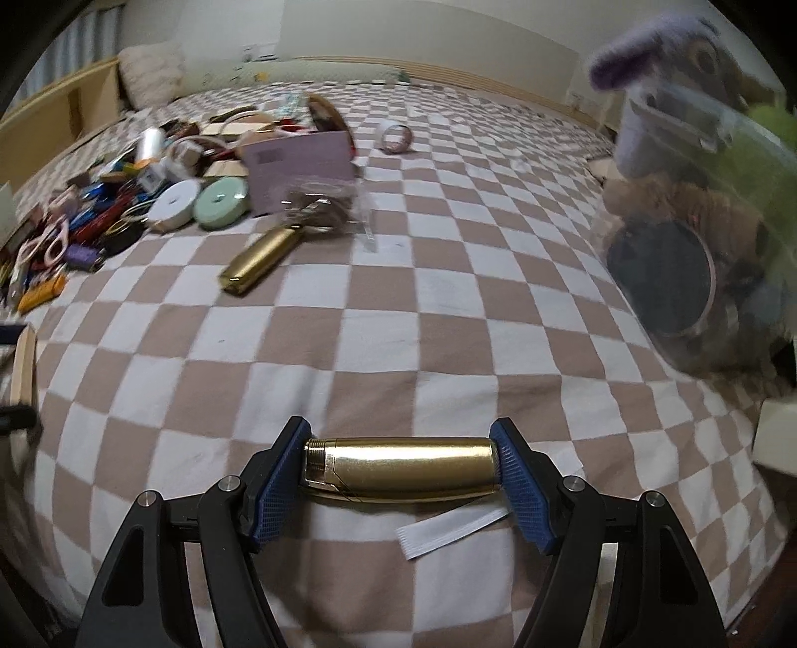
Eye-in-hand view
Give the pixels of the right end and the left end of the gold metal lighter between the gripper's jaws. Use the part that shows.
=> <499, 465> and <302, 469>
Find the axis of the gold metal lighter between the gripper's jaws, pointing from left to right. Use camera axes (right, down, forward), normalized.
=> [1.00, 0.01, 0.04]
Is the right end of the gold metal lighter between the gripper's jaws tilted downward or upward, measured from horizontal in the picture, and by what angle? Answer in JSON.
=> {"direction": "up", "degrees": 1}
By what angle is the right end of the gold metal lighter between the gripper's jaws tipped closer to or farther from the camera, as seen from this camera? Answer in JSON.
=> {"direction": "farther", "degrees": 3}
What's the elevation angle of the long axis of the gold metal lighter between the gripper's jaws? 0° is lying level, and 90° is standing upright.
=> 5°
